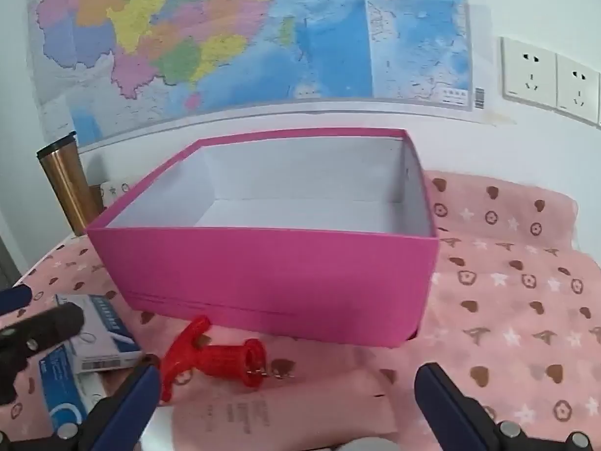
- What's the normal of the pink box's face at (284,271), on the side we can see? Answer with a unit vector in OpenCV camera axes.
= x=-0.23, y=0.53, z=-0.81
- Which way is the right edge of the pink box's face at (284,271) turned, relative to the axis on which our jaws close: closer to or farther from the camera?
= Closer
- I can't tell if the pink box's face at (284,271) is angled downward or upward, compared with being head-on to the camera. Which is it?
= Down
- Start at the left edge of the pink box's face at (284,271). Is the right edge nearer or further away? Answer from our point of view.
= Nearer
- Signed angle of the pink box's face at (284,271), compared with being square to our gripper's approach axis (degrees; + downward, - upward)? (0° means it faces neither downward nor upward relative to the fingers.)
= 29
